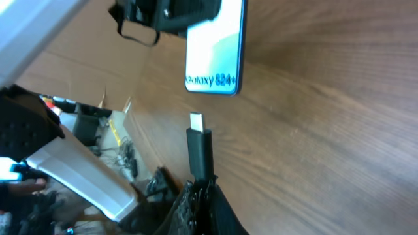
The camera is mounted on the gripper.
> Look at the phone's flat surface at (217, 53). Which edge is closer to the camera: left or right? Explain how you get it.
Normal (right, down, forward): x=-0.69, y=0.05, z=-0.73
Result: Right
